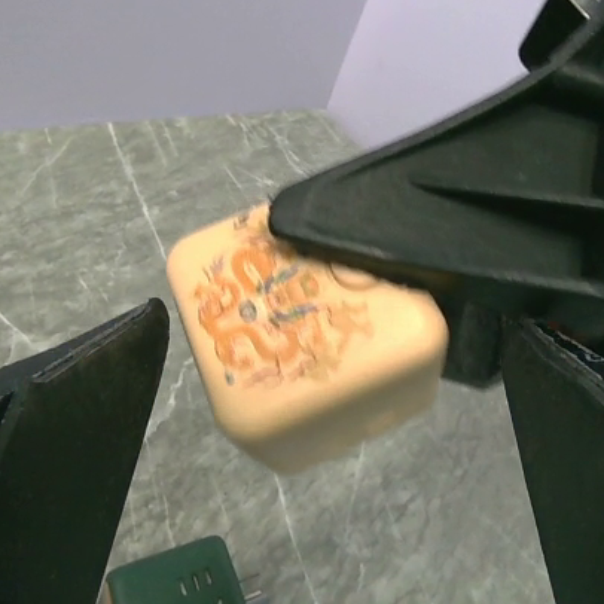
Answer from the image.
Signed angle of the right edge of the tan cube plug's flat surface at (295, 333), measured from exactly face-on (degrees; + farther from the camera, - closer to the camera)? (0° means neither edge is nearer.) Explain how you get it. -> Normal (right, down, forward): (-0.12, -0.31, -0.94)
Result: -8
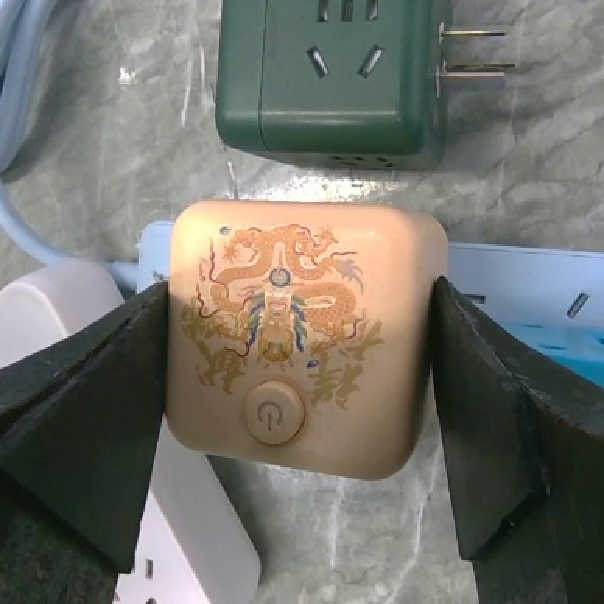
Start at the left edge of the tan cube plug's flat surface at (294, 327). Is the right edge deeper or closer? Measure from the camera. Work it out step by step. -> Normal (right, down, forward): (-0.23, 0.09, -0.97)
Result: Closer
